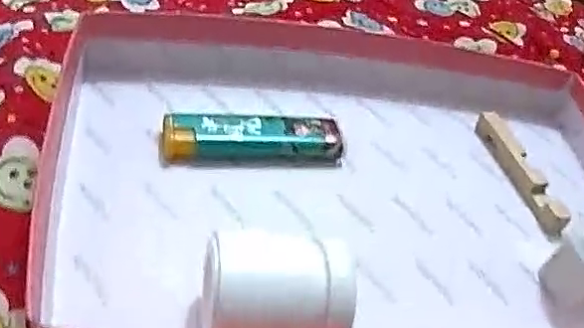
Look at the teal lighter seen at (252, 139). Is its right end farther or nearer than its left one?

Farther

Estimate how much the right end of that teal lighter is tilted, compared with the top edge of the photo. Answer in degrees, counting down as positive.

1

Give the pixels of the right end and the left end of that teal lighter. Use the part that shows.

(344, 142) and (160, 138)

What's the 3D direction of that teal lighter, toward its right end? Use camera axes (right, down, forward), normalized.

[0.95, 0.01, 0.30]

